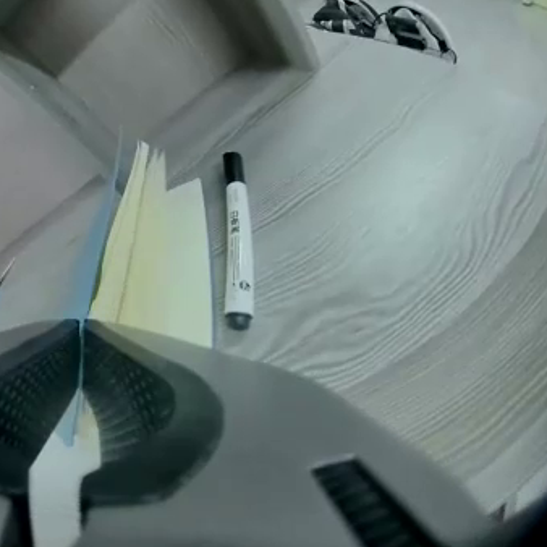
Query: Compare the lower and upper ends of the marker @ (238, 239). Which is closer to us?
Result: The lower end
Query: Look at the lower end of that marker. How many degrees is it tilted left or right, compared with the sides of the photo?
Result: Right by 2°
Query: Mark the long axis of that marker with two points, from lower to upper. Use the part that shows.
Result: (237, 330) and (231, 152)
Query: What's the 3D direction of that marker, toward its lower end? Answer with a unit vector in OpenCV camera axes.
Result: (0.06, 0.92, -0.38)
